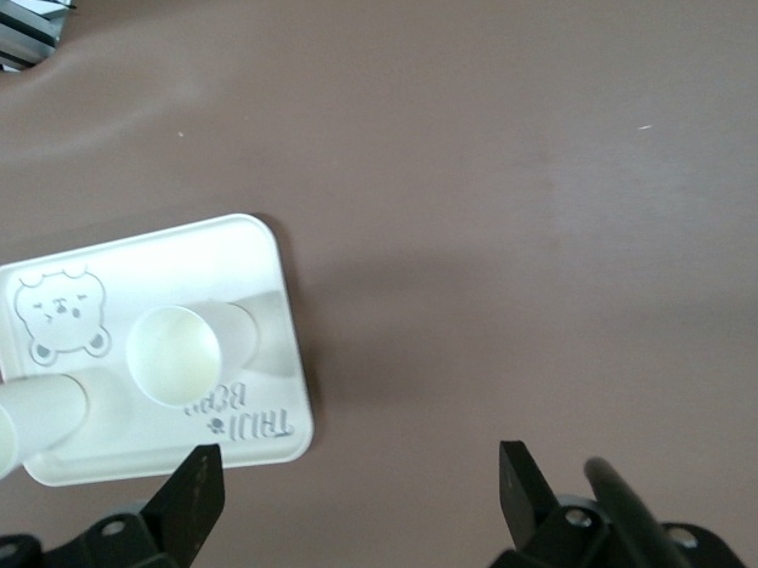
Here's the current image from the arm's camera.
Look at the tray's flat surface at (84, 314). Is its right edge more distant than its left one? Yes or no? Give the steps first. Normal (right, down, forward): [-0.21, 0.08, -0.97]
Result: No
